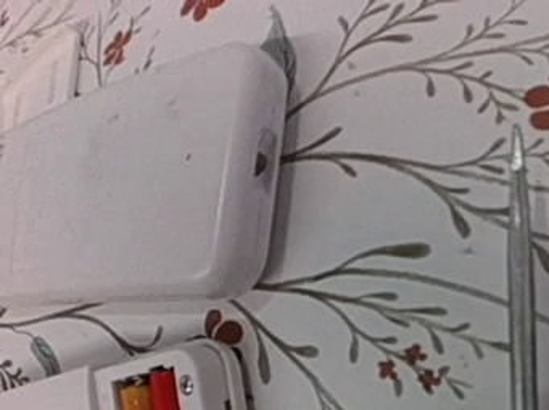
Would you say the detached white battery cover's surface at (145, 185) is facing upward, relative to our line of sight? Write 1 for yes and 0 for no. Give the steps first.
Normal (right, down, forward): x=-0.55, y=-0.21, z=-0.81
Result: 1
